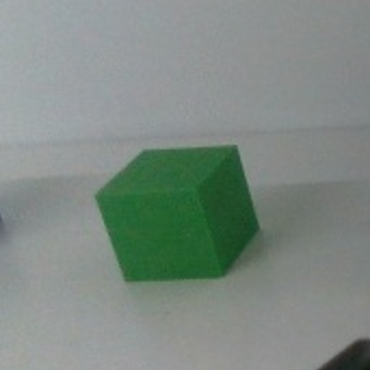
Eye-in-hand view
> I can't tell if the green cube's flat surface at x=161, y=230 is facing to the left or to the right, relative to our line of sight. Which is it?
To the left
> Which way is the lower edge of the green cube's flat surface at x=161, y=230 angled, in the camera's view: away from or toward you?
Away from me
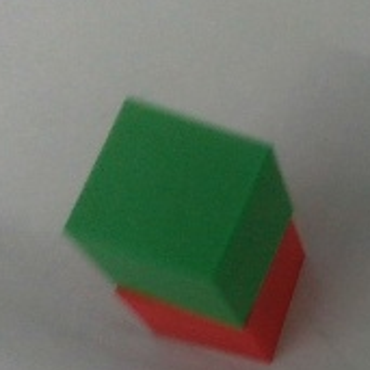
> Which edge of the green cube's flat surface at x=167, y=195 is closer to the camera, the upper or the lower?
The lower edge
